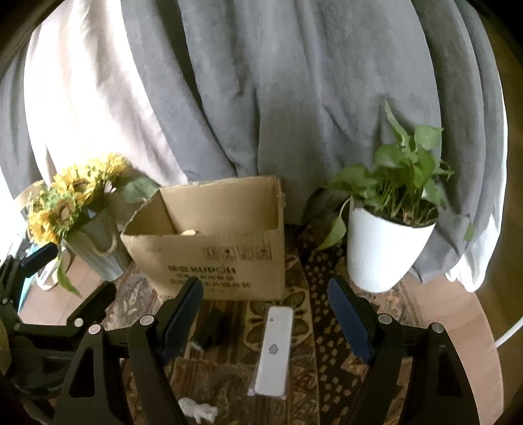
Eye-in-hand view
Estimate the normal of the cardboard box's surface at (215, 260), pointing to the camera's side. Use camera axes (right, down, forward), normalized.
(-0.06, 0.58, -0.81)
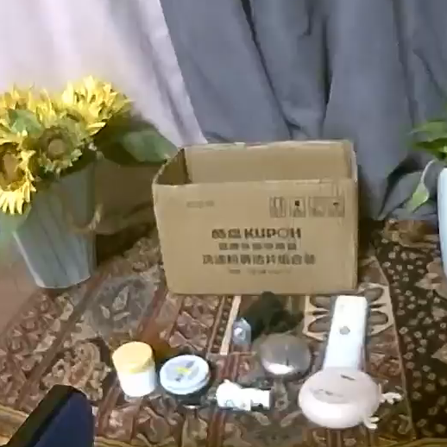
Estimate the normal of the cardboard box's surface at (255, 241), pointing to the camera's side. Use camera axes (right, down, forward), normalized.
(-0.19, 0.46, -0.87)
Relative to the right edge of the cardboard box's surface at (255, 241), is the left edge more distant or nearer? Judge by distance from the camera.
More distant.
